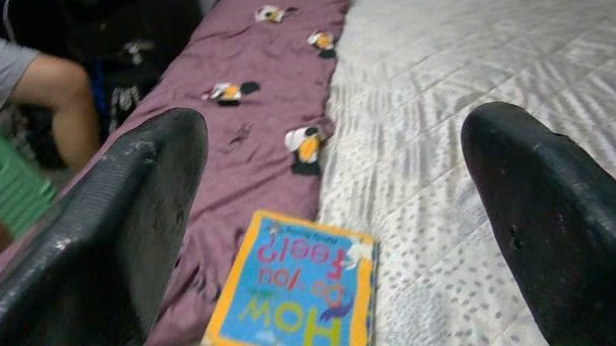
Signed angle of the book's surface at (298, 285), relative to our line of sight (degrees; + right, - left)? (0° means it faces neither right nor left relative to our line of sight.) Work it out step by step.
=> Normal (right, down, forward): x=0.11, y=-0.73, z=-0.67
Result: 7
